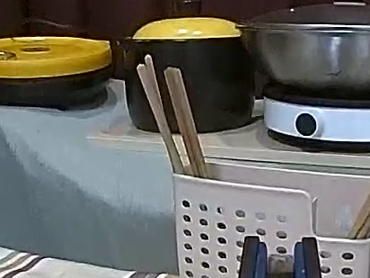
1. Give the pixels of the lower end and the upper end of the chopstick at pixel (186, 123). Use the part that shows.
(203, 180) and (170, 66)
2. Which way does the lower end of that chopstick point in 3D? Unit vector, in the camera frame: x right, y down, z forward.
x=0.26, y=0.88, z=0.40
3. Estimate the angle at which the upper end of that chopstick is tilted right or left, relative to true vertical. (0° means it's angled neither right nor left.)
14 deg left.
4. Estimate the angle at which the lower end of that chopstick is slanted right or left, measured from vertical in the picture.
16 deg right.
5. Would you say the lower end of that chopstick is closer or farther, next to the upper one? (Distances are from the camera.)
Farther.
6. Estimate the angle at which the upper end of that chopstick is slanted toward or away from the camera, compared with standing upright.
13 deg toward the camera.
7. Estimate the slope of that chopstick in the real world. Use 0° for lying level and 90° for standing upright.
71 deg.
